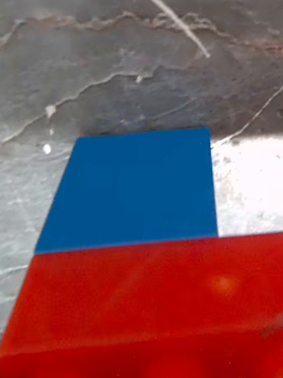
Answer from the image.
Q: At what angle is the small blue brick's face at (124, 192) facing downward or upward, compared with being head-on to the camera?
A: upward by 56 degrees
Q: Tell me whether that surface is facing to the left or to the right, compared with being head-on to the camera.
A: to the left
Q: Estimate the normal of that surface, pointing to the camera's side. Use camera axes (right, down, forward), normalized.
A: [-0.10, -0.83, -0.55]
